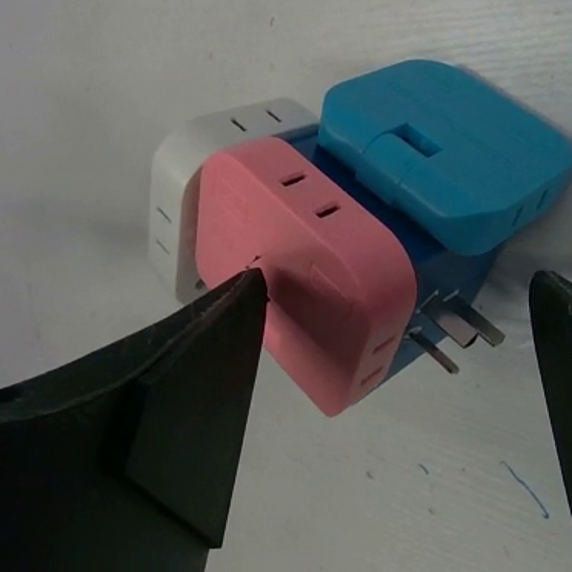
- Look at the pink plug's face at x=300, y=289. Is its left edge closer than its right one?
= No.
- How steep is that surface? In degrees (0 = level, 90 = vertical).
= 10 degrees.
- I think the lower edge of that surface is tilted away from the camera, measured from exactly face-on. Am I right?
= Yes.
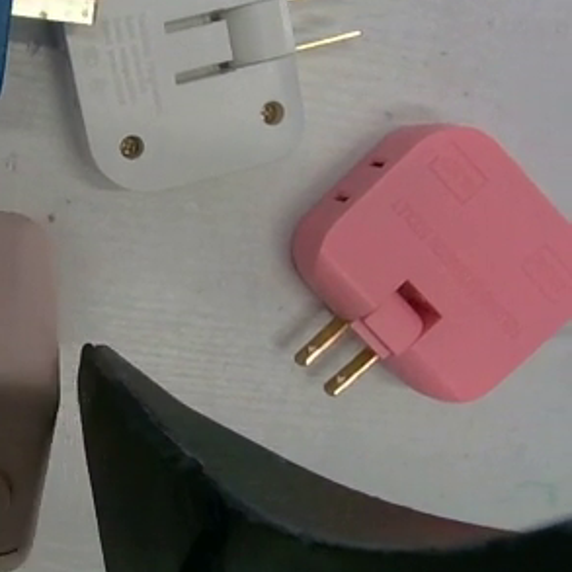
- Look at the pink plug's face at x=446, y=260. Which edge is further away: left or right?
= The right edge.
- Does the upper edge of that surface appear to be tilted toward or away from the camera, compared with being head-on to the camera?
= Toward the camera.
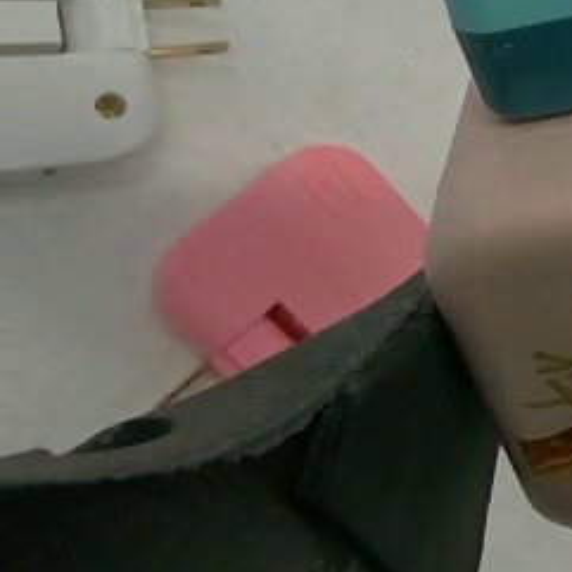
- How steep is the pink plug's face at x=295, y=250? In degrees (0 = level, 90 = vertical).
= 1 degree.
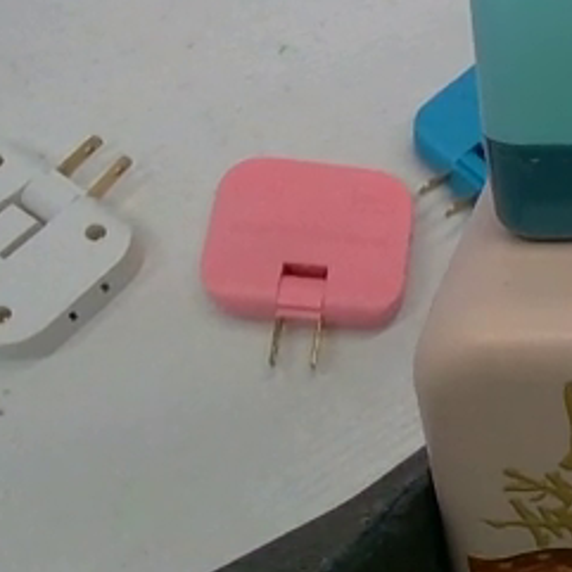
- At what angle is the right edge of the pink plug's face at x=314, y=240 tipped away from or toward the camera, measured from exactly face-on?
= Toward the camera by 5 degrees.
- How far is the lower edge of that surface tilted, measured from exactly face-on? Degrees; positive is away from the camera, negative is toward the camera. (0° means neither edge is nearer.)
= -23
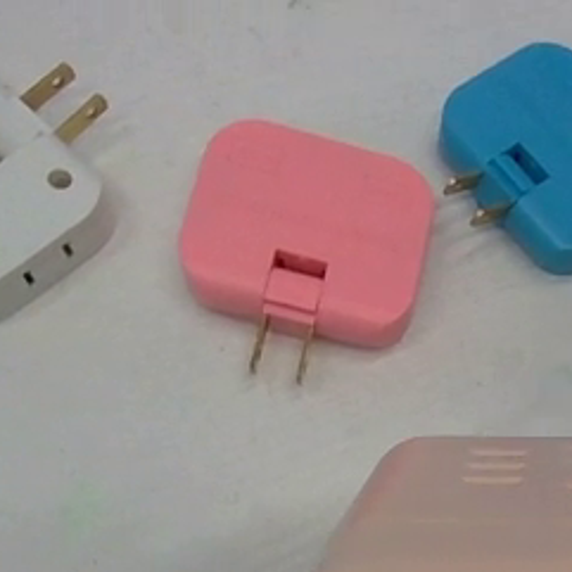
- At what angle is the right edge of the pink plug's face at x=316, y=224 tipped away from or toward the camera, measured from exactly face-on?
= 0 degrees.
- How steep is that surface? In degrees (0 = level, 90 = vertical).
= 2 degrees.
